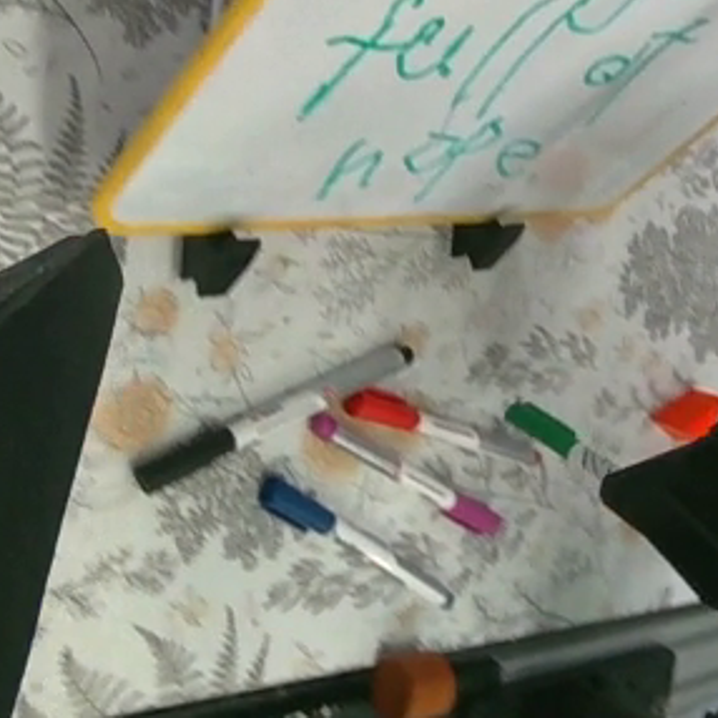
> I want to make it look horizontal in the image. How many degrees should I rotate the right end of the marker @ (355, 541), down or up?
turn it 31 degrees up
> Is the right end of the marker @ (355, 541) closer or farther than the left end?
farther
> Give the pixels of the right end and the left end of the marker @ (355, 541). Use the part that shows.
(452, 600) and (261, 484)
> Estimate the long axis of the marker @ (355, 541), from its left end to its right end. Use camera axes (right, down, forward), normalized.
(0.59, 0.46, 0.66)
